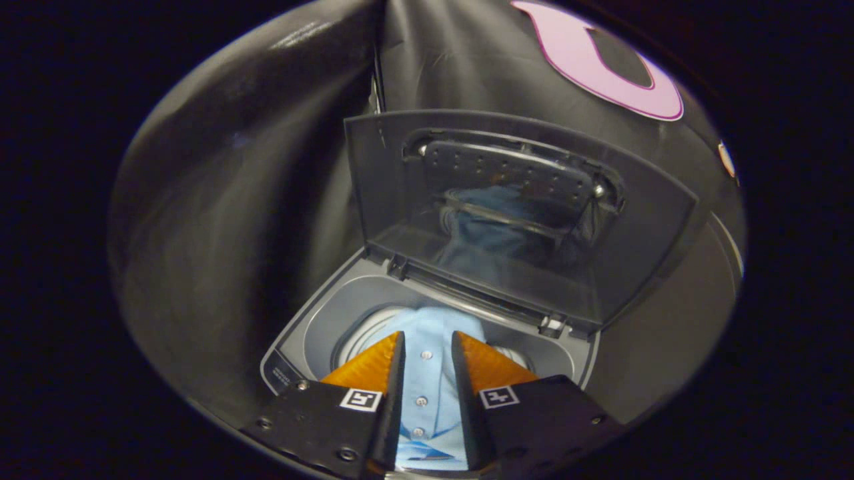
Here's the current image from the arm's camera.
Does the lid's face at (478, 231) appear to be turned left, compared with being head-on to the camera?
yep

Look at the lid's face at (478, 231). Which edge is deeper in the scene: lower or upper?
lower

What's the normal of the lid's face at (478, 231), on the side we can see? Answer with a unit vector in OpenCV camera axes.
x=-0.46, y=0.58, z=-0.67

